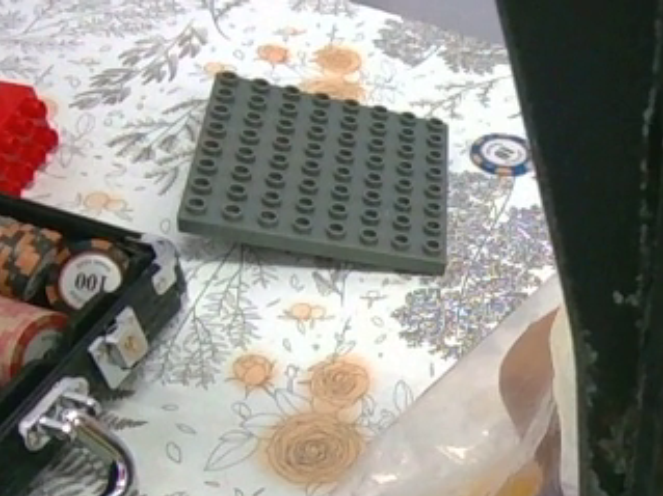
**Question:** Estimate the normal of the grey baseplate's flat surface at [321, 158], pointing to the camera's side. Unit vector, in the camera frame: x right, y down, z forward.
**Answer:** x=0.07, y=-0.75, z=-0.66

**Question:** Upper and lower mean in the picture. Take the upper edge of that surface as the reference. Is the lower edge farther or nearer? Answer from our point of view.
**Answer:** nearer

